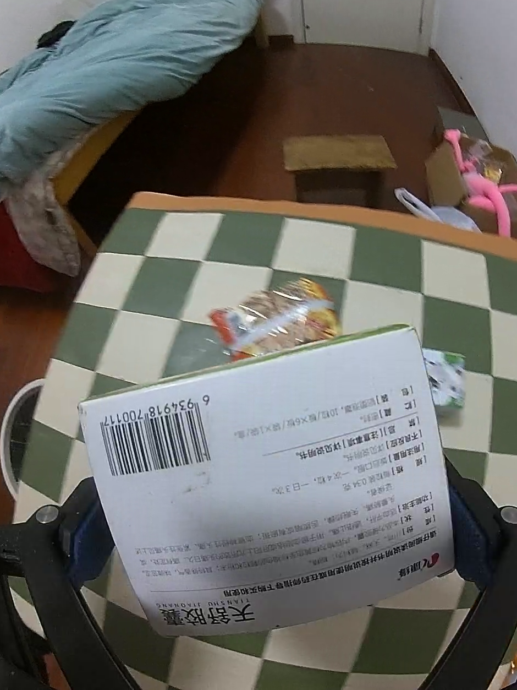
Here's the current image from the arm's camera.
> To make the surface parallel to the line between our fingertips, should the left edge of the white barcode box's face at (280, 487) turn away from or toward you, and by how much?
turn it 3 degrees away from me
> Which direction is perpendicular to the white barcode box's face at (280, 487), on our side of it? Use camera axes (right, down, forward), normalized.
(0.00, -0.15, -0.99)
